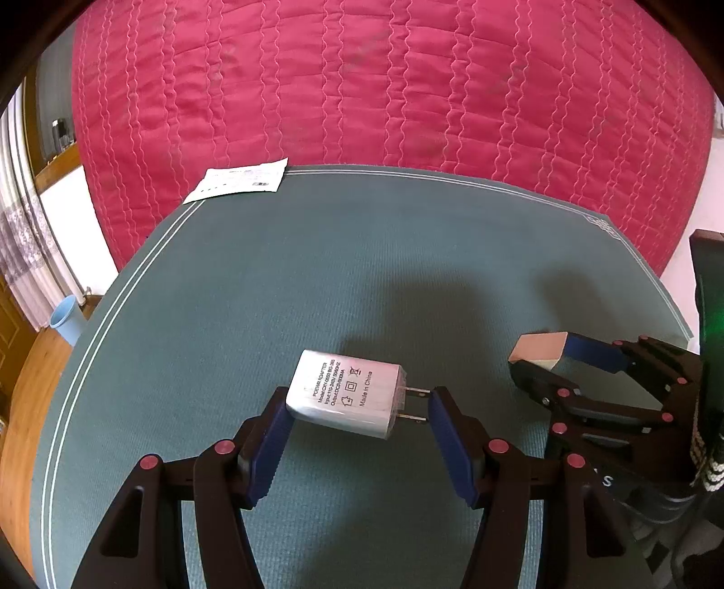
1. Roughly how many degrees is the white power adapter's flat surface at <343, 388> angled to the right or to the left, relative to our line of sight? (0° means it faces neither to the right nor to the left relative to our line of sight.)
7 degrees left.
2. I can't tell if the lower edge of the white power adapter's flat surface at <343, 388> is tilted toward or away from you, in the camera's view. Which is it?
Toward.
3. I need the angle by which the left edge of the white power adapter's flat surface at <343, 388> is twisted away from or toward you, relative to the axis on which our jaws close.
4 degrees away.
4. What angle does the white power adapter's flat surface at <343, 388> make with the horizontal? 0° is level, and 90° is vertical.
9 degrees.
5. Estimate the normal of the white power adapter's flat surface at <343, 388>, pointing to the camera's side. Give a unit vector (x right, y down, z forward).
(-0.06, -0.61, -0.79)
